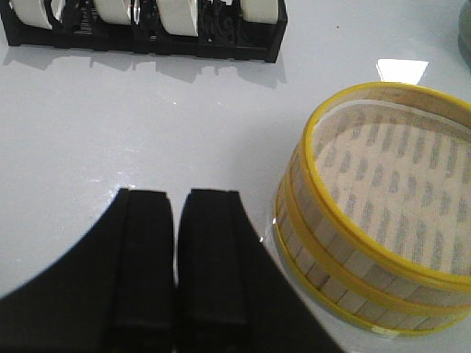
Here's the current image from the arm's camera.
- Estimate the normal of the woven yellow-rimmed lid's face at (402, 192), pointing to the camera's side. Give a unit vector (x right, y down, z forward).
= x=0.18, y=-0.54, z=-0.82
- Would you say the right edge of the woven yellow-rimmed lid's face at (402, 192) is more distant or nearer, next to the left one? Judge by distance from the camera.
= more distant
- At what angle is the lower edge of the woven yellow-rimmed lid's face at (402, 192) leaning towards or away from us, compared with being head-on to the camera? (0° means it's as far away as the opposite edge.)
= towards us by 35°
